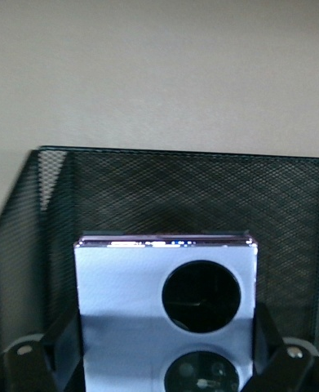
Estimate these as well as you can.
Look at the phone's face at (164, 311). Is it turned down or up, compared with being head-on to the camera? down
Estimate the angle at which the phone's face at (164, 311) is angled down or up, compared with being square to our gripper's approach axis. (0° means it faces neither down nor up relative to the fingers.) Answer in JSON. {"direction": "down", "degrees": 2}
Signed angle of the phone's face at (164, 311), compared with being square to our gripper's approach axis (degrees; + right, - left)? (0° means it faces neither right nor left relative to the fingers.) -3
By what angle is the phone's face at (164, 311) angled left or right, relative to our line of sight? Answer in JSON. {"direction": "left", "degrees": 8}
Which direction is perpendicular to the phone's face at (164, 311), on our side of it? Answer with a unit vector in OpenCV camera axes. (-0.14, 0.15, -0.98)
